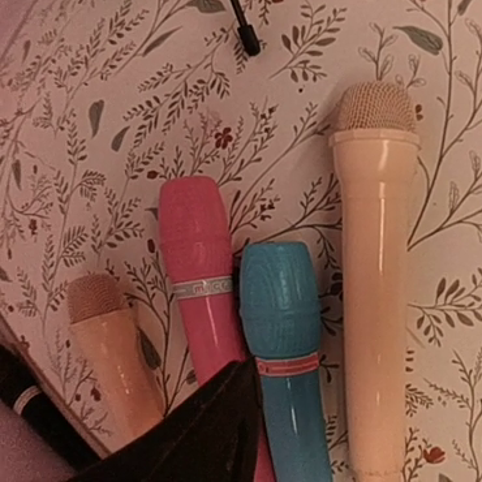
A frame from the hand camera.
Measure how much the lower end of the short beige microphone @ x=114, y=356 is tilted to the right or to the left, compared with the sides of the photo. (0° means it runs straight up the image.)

21° right.

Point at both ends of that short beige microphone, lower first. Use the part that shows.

x=149, y=435 and x=87, y=275

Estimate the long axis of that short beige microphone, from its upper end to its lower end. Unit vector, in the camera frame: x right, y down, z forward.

(0.30, 0.95, -0.03)

